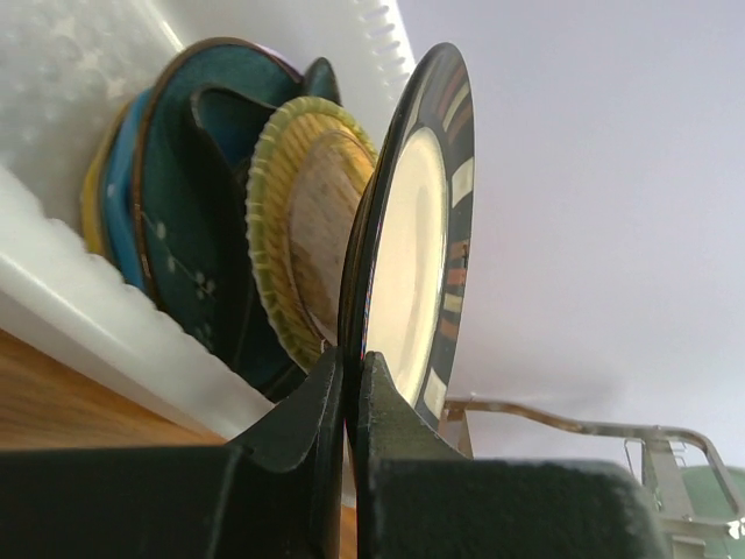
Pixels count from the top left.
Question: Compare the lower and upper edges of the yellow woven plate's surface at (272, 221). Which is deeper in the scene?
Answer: Upper.

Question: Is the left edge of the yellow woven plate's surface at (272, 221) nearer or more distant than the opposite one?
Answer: Nearer.

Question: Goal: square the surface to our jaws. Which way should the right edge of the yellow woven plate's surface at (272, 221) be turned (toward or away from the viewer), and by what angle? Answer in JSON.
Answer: {"turn": "toward", "degrees": 63}

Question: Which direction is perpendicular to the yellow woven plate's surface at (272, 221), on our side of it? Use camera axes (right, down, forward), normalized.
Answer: (0.89, -0.11, -0.44)

